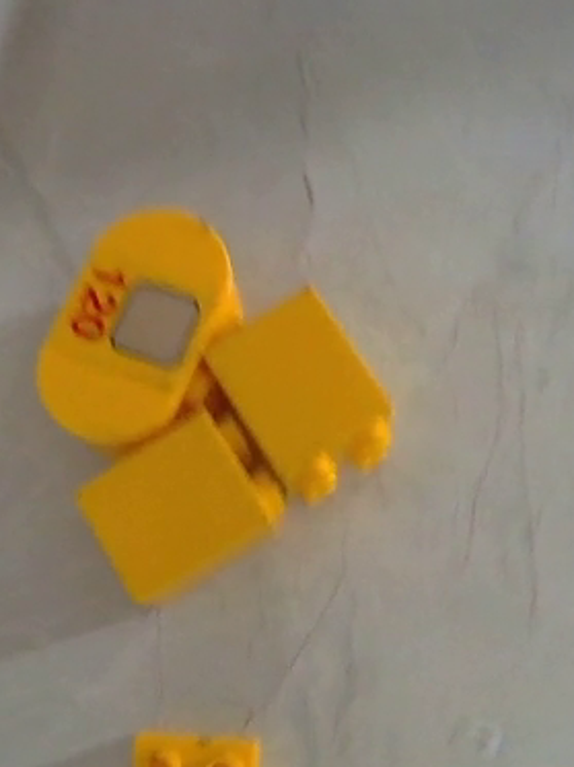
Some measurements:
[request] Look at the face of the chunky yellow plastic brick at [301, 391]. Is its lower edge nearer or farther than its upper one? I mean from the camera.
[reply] nearer
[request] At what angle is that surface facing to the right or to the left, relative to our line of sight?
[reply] to the left by 2 deg
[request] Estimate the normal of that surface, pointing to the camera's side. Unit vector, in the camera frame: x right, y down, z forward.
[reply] x=-0.04, y=-0.29, z=-0.96
